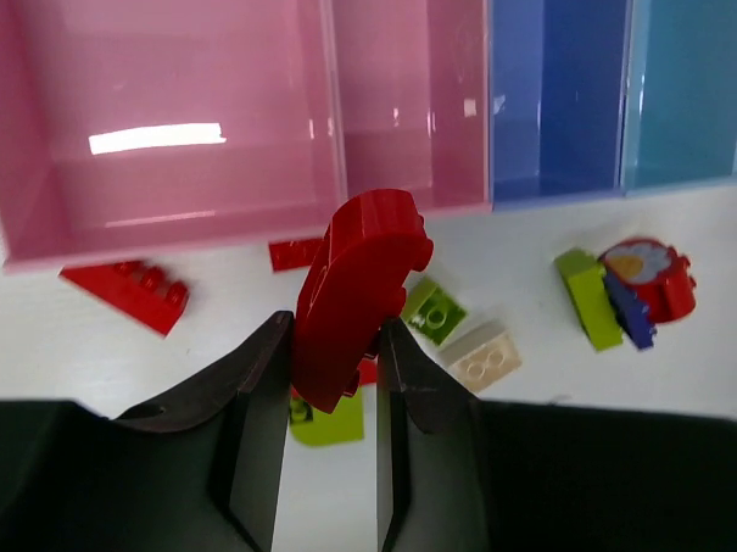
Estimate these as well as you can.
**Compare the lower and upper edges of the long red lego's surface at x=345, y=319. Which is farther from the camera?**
lower

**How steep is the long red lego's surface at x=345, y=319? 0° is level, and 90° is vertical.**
20 deg

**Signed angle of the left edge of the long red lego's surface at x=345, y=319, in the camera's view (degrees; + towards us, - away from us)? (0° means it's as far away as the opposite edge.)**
1

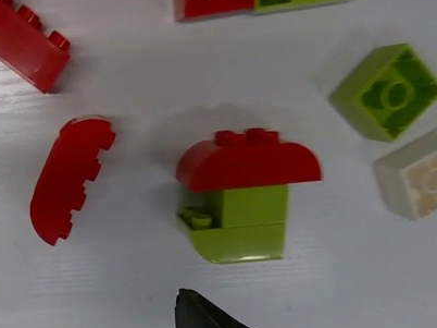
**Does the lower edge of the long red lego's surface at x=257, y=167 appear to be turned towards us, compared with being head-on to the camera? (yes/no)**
no

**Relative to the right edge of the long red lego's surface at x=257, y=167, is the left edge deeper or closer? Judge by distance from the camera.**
closer

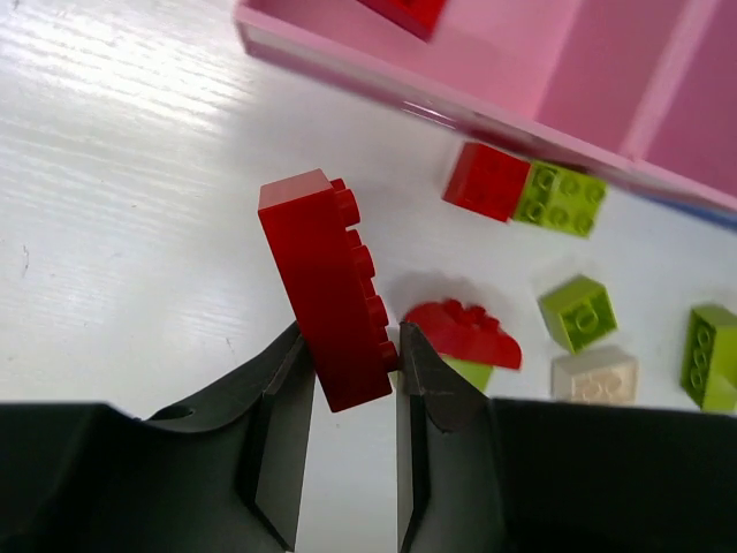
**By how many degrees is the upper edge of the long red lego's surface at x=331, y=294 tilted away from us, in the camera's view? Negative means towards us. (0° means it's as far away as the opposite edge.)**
-29

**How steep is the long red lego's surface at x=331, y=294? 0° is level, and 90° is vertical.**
11 deg

